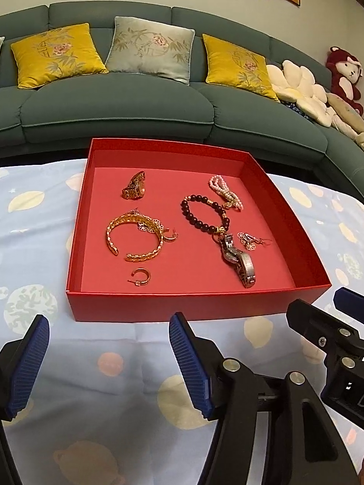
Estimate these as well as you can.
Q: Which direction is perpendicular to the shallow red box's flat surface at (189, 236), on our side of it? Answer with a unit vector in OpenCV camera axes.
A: x=0.22, y=-0.66, z=-0.71
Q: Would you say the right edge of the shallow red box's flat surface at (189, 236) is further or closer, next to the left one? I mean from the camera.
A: Further
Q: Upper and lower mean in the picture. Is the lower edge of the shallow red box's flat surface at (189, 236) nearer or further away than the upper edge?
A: Nearer
